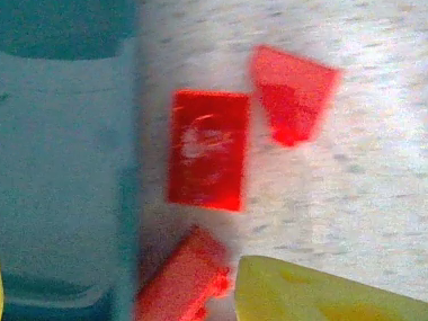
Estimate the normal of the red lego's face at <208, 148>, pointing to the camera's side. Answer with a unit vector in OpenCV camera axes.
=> [-0.04, 0.09, -1.00]
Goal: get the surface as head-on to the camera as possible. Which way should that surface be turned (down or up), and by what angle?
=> Turn it up by 3 degrees.
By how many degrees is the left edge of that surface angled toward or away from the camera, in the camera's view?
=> Away from the camera by 3 degrees.
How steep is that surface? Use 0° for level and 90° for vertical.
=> 1 degree.
